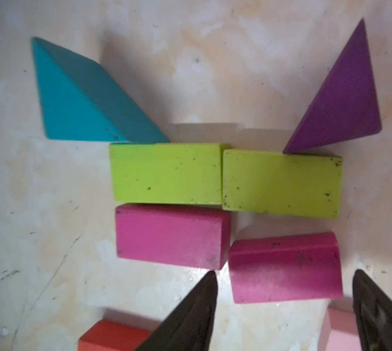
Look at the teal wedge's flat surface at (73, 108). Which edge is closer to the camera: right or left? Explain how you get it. Normal (right, down, forward): (-0.46, 0.15, -0.87)
Result: right
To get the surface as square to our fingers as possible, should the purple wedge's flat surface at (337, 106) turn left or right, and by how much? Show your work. Normal (right, down, forward): (-0.49, 0.11, -0.87)
Fingers: (0.37, -0.46, 0.81)
Result: turn it right by 6 degrees
